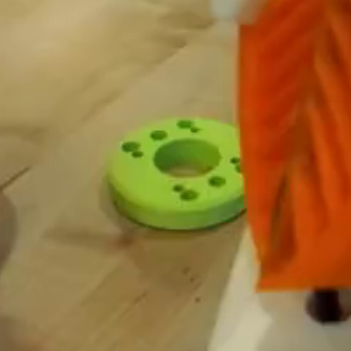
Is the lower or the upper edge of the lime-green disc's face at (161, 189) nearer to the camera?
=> lower
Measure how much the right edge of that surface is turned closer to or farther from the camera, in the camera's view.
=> closer by 8°
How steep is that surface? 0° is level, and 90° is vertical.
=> 1°
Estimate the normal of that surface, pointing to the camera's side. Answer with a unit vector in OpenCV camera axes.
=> (-0.08, -0.76, -0.65)
